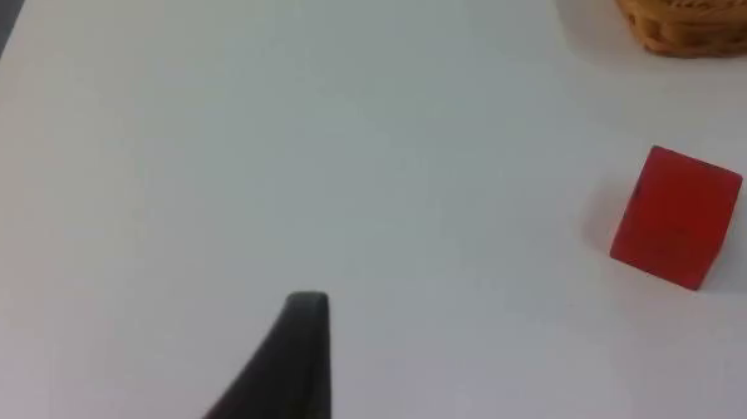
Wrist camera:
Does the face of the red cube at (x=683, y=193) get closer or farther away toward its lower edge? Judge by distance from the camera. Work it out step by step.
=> Normal (right, down, forward): [-0.07, -0.55, -0.83]
Result: Closer.
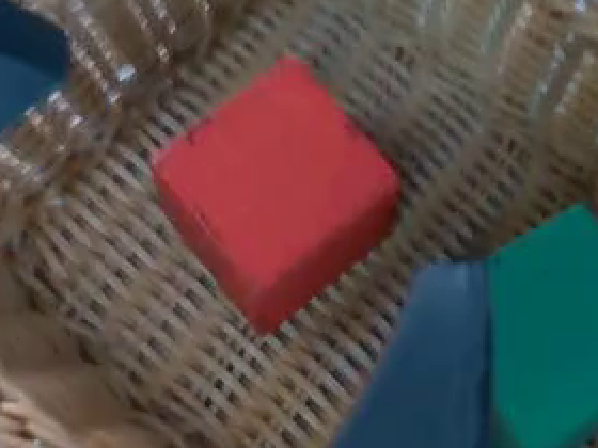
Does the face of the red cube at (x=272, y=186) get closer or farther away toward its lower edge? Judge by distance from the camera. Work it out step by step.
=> Normal (right, down, forward): [-0.02, -0.31, -0.95]
Result: Closer.
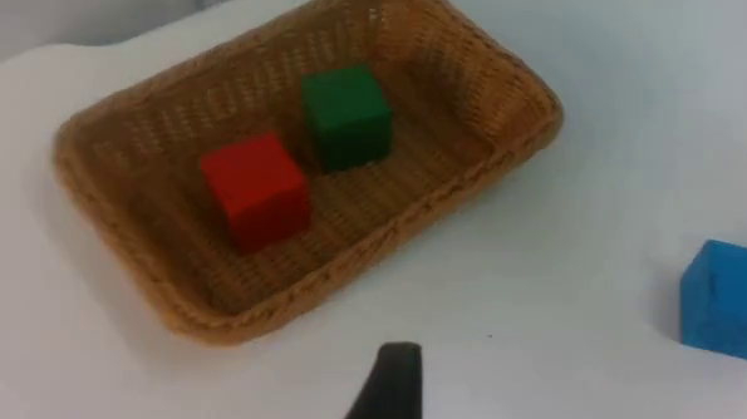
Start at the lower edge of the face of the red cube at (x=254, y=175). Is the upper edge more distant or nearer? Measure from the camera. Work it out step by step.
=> Normal (right, down, forward): [0.02, -0.57, -0.82]
Result: More distant.
